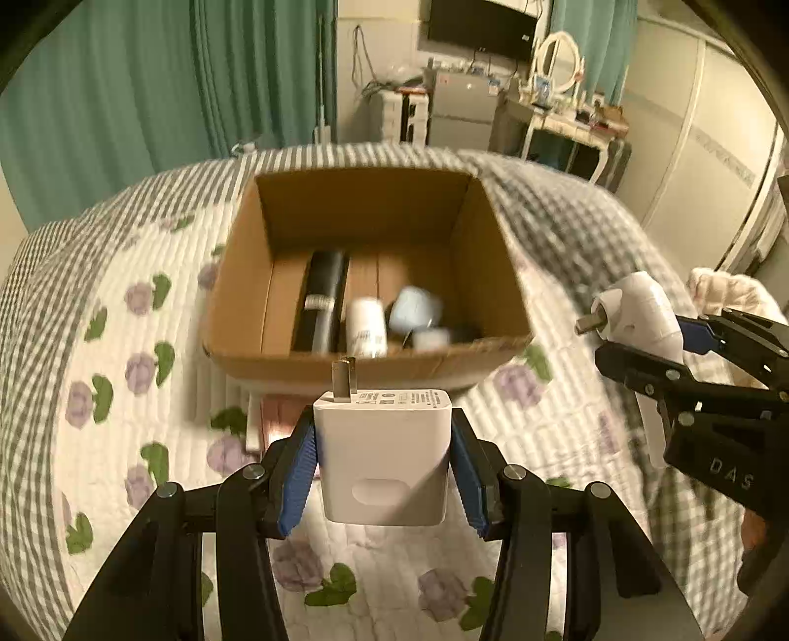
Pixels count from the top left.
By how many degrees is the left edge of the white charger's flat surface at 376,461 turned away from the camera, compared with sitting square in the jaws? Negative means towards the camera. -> 3
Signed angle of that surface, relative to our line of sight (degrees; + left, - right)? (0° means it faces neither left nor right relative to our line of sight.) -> 3
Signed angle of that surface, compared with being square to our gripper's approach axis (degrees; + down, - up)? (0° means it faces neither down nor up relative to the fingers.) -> -13
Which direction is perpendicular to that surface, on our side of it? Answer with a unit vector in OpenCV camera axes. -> x=0.00, y=-0.02, z=-1.00
